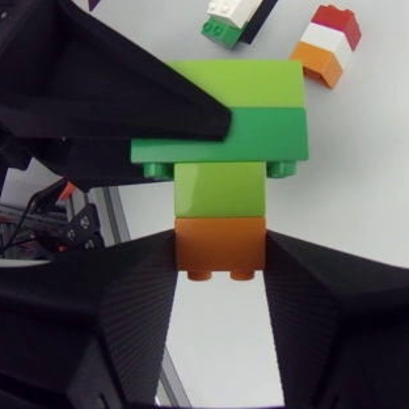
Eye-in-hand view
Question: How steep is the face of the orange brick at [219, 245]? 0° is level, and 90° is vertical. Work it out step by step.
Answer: Normal (right, down, forward): [-0.11, 0.15, -0.98]
Up: [-0.62, -0.06, -0.78]
Result: 34 deg

